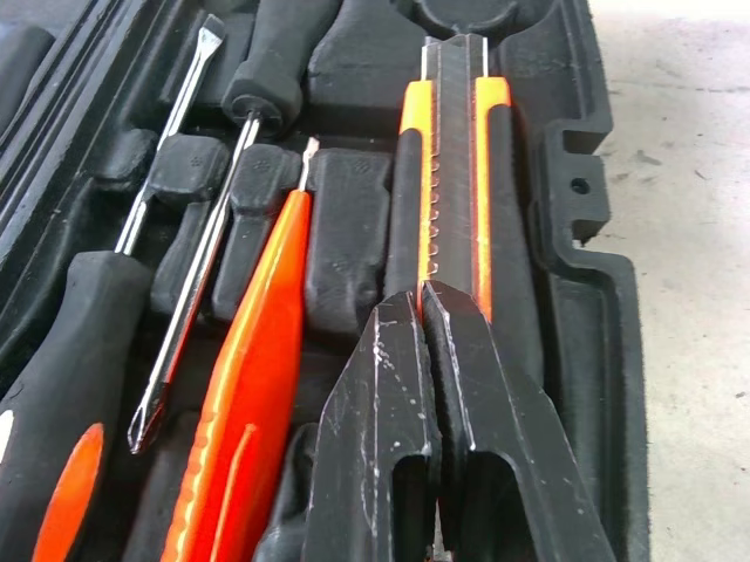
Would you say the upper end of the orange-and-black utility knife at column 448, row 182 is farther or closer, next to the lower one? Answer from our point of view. farther
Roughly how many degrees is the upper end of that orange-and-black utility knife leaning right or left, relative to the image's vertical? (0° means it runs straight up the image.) 6° right
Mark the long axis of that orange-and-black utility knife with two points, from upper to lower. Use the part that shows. column 463, row 34 and column 434, row 313
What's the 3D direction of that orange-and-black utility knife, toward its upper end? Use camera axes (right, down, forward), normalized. (0.15, -0.90, 0.41)
